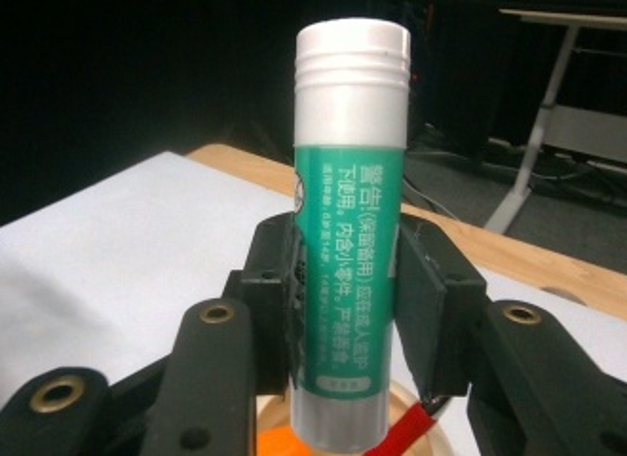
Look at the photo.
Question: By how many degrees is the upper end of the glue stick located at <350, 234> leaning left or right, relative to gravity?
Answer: 6° left

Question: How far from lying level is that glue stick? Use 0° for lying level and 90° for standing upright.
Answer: 62°

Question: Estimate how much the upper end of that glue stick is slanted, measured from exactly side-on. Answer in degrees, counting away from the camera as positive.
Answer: -11

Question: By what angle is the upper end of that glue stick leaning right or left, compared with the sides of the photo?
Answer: 1° right

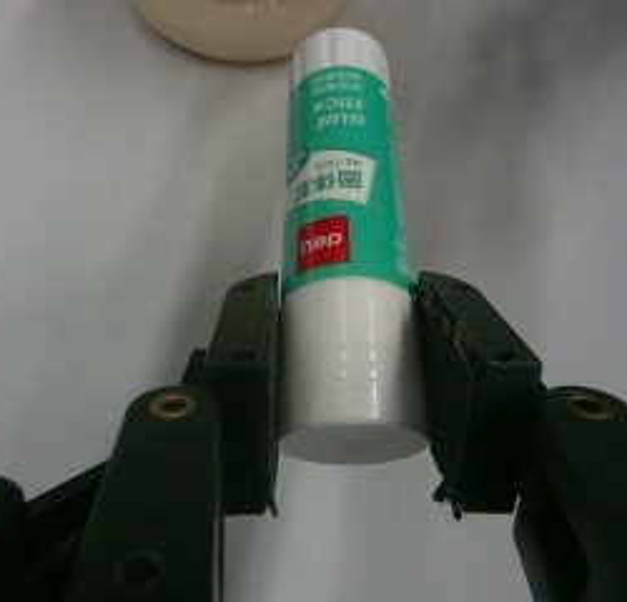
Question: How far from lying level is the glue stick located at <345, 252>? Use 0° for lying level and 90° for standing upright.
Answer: 2°

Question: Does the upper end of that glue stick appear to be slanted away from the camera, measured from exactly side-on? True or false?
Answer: True

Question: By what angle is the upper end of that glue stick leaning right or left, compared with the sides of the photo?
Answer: 1° left

